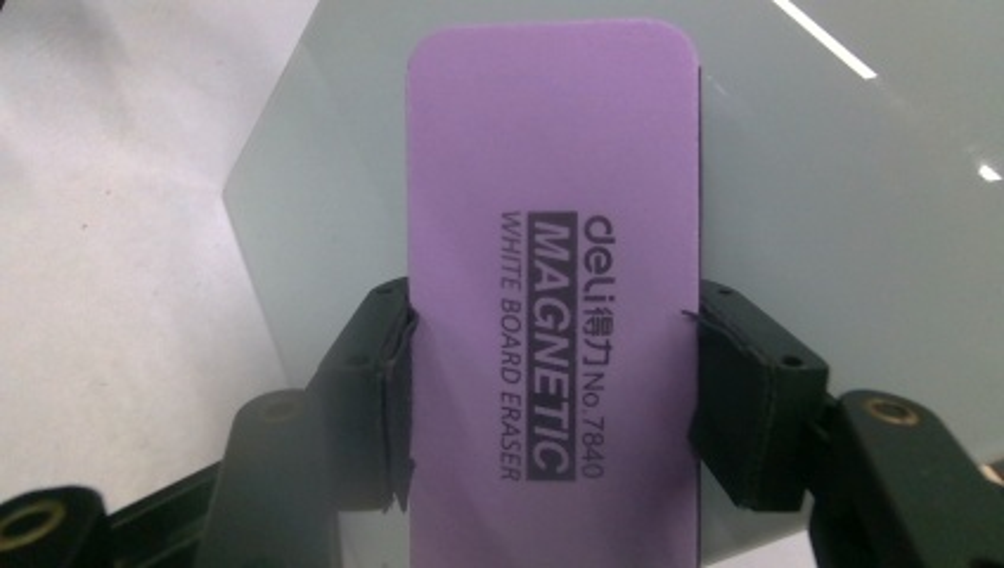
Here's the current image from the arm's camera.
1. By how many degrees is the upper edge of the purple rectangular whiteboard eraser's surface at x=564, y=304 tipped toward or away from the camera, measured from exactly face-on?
toward the camera by 4 deg
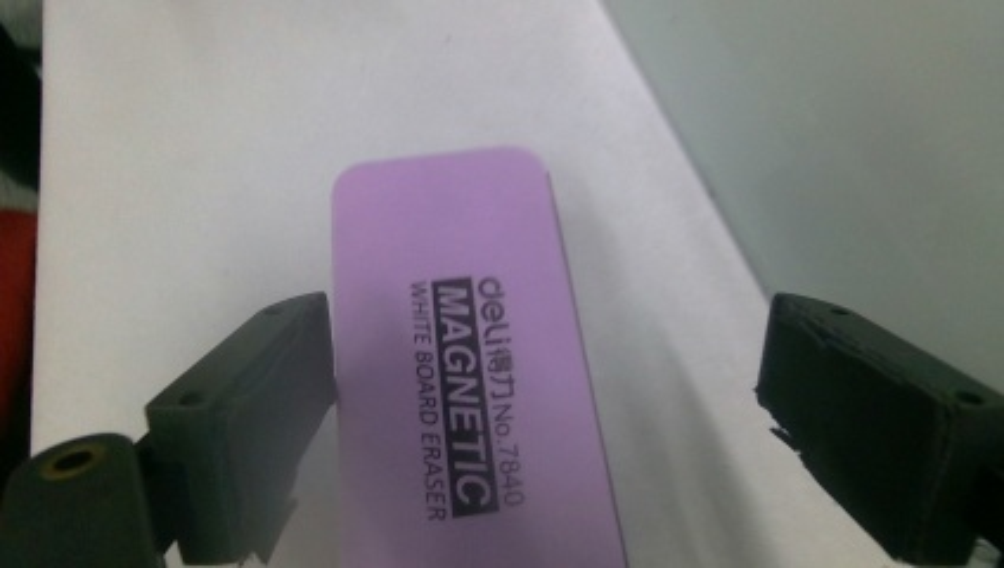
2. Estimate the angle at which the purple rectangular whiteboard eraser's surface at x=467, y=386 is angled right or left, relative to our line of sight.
left by 6 deg
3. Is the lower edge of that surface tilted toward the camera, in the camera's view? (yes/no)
yes
